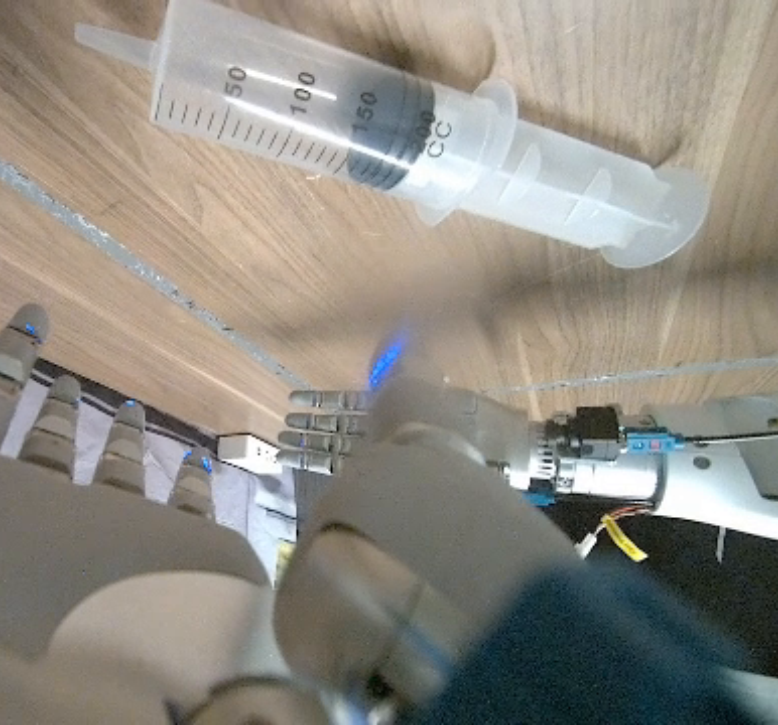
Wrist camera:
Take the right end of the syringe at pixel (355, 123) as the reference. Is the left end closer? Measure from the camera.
yep
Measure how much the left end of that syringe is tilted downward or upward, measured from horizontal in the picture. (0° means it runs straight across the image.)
upward by 18°
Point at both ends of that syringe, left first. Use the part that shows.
(77, 33) and (695, 233)
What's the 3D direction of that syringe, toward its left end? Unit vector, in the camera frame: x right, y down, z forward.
(-0.80, -0.17, -0.57)
